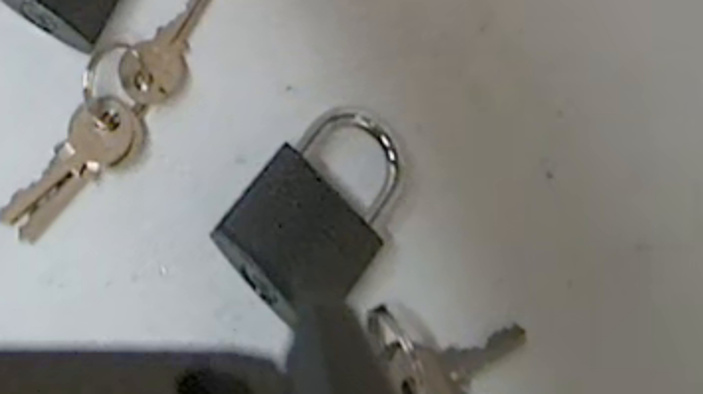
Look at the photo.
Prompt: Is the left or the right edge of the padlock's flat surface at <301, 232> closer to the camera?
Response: Left.

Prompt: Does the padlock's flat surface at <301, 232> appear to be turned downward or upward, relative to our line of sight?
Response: Up.

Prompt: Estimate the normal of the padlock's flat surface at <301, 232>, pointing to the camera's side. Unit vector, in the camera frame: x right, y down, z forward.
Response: x=0.32, y=-0.25, z=-0.91

